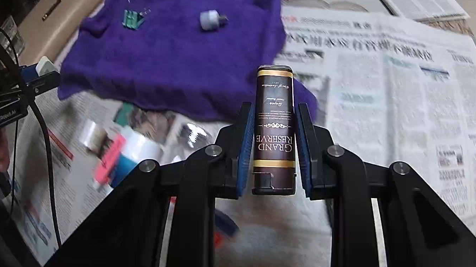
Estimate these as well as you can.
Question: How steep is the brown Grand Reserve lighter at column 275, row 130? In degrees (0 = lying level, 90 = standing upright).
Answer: 8 degrees.

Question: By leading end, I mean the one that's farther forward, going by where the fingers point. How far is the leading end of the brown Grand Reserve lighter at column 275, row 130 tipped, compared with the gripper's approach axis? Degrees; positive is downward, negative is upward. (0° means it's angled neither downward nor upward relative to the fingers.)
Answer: -43

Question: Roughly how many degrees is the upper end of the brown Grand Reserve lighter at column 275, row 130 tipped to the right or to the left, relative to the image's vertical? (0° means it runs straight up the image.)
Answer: 0 degrees.

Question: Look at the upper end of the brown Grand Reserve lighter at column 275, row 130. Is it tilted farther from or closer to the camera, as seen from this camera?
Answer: Farther.

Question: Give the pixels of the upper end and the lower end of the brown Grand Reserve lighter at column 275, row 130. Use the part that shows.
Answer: column 274, row 65 and column 275, row 195

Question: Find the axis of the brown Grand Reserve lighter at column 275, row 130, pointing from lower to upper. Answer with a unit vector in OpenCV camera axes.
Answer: [0.06, -0.98, 0.19]

